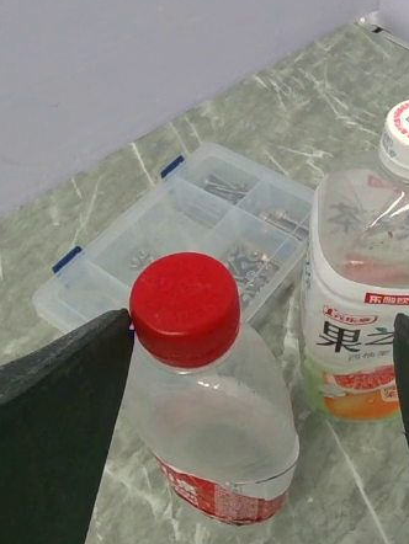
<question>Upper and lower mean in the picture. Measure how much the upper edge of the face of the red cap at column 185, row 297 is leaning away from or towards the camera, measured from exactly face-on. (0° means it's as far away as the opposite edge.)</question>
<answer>33 degrees away</answer>
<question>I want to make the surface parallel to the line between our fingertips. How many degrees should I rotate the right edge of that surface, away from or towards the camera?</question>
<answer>turn it 3 degrees towards the camera</answer>
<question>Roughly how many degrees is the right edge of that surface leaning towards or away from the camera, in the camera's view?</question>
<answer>6 degrees towards</answer>
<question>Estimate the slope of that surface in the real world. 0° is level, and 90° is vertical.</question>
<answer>4 degrees</answer>
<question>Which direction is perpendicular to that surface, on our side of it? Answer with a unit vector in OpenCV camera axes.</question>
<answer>(-0.06, -0.58, -0.81)</answer>
